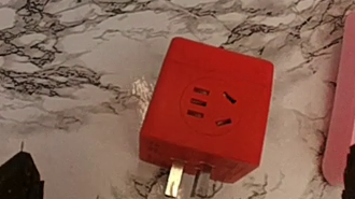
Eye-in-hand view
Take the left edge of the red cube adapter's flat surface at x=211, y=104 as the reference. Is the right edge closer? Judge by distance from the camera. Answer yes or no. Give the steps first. Normal (right, down, forward): [0.10, -0.36, -0.93]
Result: no
